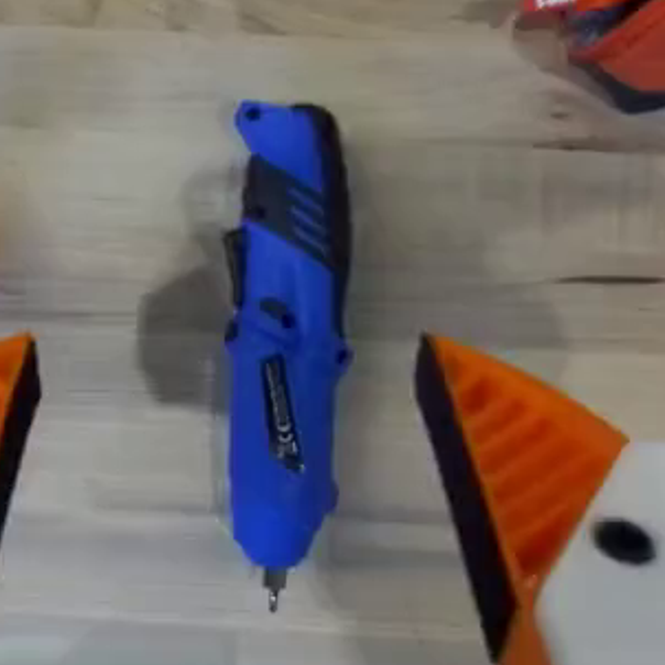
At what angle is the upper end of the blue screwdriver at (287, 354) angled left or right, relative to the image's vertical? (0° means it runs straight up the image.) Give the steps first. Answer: Ends: upper (301, 103); lower (272, 610)
Result: 3° right
